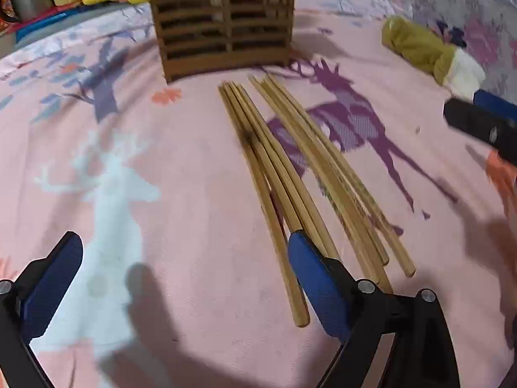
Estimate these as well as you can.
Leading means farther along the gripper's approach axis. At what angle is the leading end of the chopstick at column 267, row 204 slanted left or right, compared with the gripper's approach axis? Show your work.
Ends: upper column 222, row 84; lower column 301, row 327
Axis, lower to upper (right, down, forward): (-0.28, -0.83, 0.49)
Fingers: (-0.27, -0.38, 0.88)
Result: 8° left.
